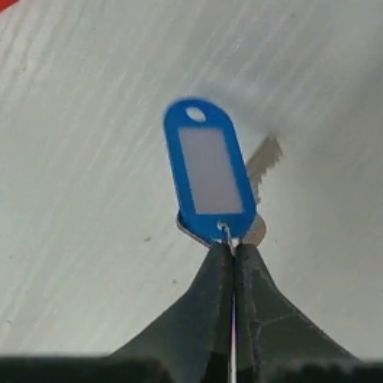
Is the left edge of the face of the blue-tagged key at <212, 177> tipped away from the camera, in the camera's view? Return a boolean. false
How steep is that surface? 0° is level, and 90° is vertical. 66°
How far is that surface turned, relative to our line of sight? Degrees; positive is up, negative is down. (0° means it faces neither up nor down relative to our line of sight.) 39
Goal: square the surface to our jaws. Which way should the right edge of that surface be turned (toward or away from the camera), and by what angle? turn it 17° toward the camera
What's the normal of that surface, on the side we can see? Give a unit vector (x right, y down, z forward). (0.23, -0.59, -0.77)
